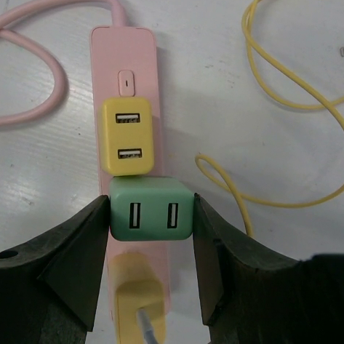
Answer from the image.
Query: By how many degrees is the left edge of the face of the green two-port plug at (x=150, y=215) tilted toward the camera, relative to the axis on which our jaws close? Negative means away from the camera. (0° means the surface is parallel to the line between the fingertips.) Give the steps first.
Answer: Normal (right, down, forward): x=0.13, y=0.19, z=-0.97
Line between the fingertips: x=1.00, y=0.00, z=0.03
Result: 6
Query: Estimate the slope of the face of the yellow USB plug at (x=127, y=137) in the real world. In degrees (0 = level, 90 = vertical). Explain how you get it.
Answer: Normal (right, down, forward): x=0.20, y=0.07, z=-0.98
Up: x=-0.01, y=0.09, z=-1.00
Result: 12°
